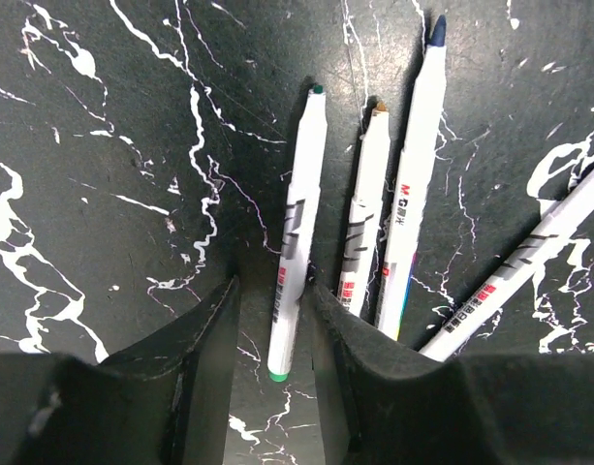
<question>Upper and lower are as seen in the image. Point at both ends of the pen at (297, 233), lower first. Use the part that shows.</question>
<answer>(277, 381) and (317, 85)</answer>
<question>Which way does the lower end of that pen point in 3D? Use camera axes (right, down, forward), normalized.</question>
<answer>(-0.11, 0.83, 0.55)</answer>
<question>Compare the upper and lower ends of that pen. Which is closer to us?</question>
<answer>The upper end</answer>
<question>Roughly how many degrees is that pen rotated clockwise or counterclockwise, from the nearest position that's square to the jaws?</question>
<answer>Clockwise by 5°</answer>
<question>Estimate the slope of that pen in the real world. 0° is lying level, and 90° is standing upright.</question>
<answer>2°</answer>
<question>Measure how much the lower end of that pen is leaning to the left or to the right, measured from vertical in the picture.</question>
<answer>To the left by 8°</answer>
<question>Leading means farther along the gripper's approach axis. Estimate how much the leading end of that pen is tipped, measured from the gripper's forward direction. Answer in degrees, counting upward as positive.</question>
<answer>74</answer>
